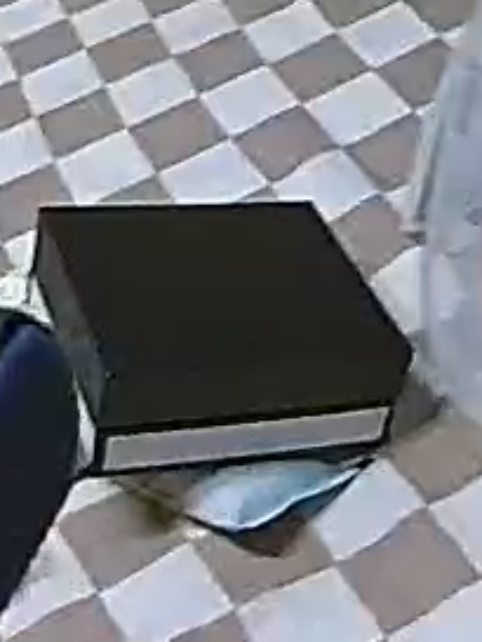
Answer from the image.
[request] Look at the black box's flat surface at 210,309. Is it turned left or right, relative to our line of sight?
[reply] Right.
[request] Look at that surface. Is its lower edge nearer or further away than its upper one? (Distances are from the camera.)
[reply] Nearer.
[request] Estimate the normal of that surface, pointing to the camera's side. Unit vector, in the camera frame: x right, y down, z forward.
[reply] (0.18, -0.73, -0.66)
